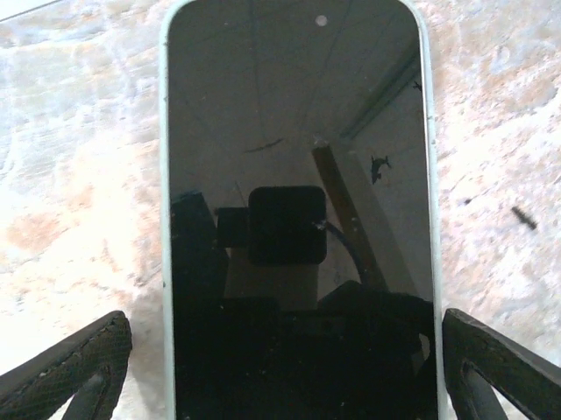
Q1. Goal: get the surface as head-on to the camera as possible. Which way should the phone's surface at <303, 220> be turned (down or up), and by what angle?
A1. Turn it down by 5°.

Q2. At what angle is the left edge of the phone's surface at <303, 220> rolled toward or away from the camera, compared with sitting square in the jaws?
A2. Toward the camera by 2°.

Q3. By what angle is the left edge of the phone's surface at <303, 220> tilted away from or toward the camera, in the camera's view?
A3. Toward the camera by 5°.

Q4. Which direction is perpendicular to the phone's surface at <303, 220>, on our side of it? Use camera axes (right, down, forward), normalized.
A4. x=0.02, y=-0.11, z=-0.99

